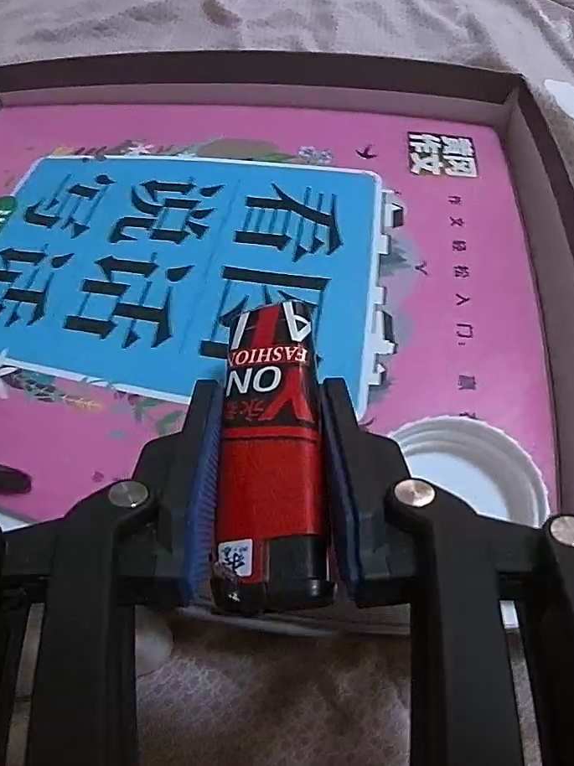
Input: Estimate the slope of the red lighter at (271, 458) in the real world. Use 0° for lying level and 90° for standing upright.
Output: 5 degrees
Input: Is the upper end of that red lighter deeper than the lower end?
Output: yes
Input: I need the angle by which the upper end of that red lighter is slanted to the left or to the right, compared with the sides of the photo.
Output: to the right by 1 degree
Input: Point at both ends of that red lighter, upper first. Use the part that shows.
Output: (272, 300) and (269, 614)
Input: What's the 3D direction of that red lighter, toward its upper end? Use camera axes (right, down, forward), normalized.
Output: x=-0.01, y=-0.86, z=0.52
